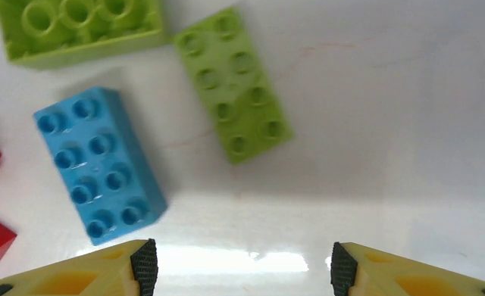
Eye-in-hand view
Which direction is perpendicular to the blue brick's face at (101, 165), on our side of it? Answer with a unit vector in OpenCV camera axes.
[0.00, 0.09, -1.00]

